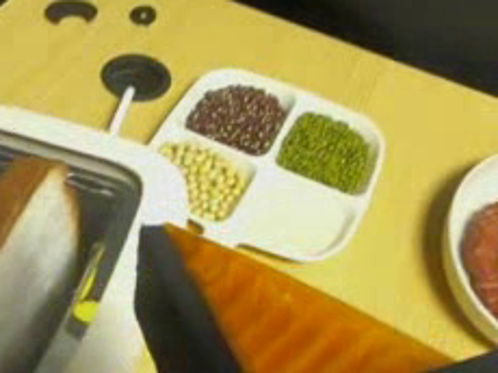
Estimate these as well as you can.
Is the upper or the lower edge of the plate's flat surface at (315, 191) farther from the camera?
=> Upper
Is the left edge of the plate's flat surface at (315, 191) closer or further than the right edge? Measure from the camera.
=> Closer
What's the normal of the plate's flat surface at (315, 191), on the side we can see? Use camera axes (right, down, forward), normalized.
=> (0.24, -0.58, -0.78)
